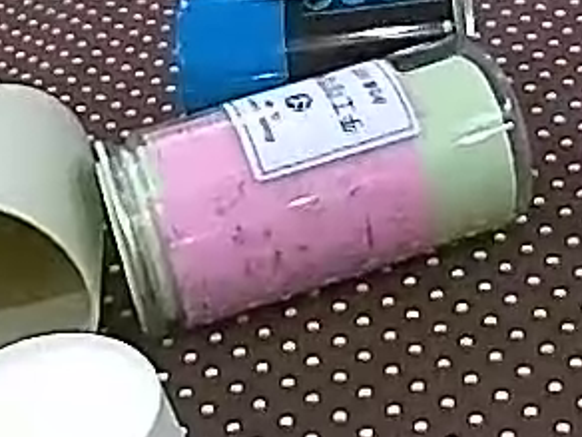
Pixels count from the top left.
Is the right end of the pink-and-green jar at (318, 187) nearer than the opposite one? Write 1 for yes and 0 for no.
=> 0
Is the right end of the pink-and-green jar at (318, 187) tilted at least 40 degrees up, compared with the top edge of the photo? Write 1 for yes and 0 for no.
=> 0
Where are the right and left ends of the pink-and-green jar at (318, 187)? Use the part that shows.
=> (518, 121) and (117, 249)
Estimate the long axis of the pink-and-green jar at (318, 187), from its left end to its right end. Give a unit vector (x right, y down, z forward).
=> (0.94, -0.29, 0.17)
